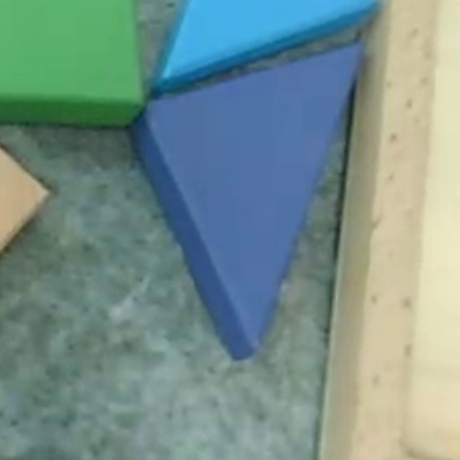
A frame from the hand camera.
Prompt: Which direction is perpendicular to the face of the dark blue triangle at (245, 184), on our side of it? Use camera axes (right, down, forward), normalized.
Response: [0.44, -0.36, -0.82]

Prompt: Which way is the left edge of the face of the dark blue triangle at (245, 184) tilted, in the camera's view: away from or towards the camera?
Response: Towards.

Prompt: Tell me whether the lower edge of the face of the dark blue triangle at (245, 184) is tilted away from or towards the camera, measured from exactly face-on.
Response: Towards.

